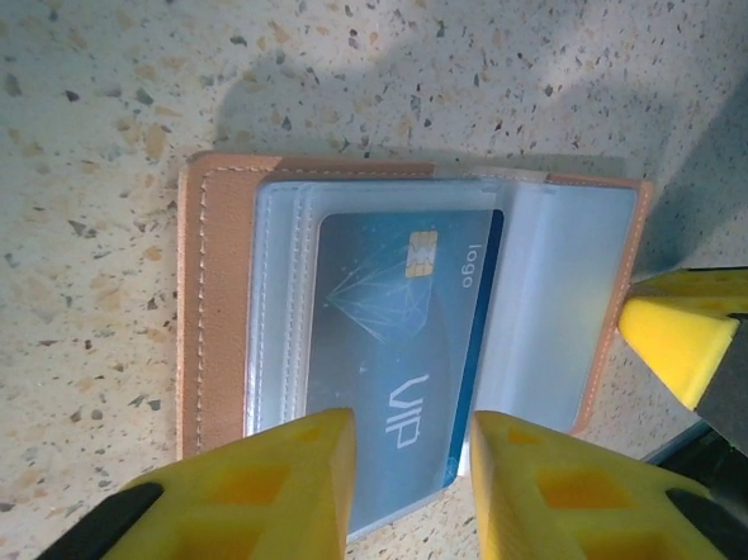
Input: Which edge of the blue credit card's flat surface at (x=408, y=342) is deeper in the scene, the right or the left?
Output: right
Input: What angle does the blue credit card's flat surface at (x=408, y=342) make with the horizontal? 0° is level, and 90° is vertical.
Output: 1 deg
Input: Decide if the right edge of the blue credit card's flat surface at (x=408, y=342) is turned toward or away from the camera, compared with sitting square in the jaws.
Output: away
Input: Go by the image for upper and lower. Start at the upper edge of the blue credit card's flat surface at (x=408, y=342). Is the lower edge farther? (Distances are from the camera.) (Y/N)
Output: Y
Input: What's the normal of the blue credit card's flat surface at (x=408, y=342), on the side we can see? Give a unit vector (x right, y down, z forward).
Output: x=0.57, y=0.33, z=-0.75
